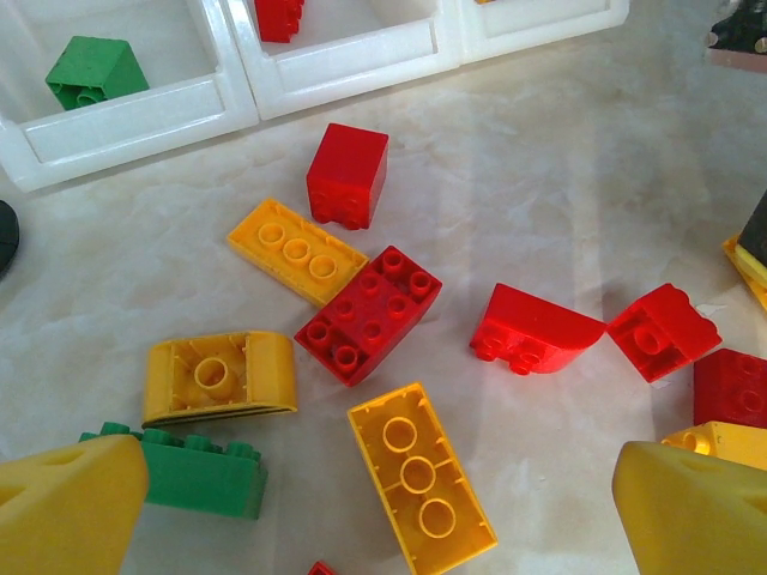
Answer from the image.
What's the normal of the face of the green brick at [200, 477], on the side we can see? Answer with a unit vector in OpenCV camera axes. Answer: [0.05, -0.40, -0.91]
